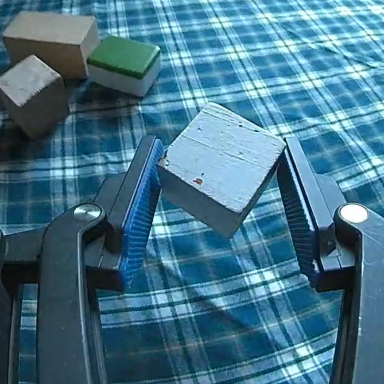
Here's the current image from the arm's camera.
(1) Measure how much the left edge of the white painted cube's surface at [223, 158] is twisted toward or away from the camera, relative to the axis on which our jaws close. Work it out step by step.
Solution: Normal (right, down, forward): [-0.01, -0.34, -0.94]
Line between the fingertips: [1.00, 0.01, -0.05]
Result: Toward by 2°.
